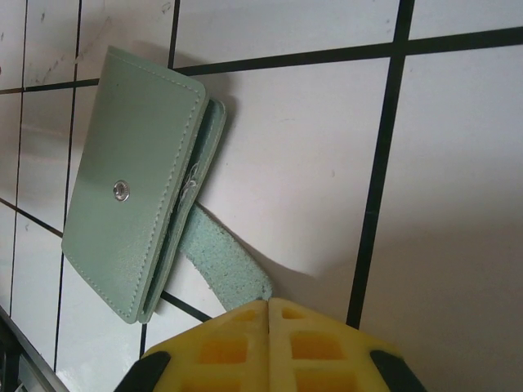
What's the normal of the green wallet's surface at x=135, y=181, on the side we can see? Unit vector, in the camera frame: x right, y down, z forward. x=-0.58, y=0.00, z=-0.81
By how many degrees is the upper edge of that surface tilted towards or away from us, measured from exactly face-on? away by 3°
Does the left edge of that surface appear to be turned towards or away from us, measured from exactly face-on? away
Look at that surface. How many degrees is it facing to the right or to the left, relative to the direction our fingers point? left by 38°
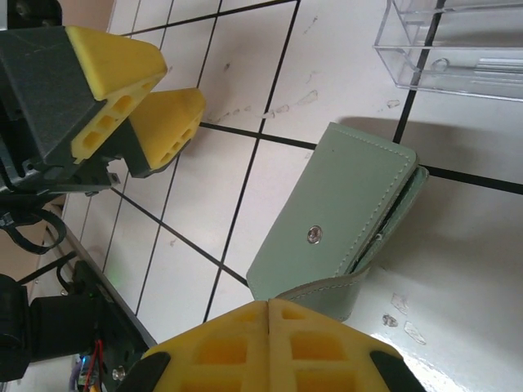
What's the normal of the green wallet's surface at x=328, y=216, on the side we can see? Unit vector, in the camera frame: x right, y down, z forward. x=-0.78, y=-0.33, z=-0.53
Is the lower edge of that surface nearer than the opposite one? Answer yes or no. yes
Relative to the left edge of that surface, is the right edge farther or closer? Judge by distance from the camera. closer
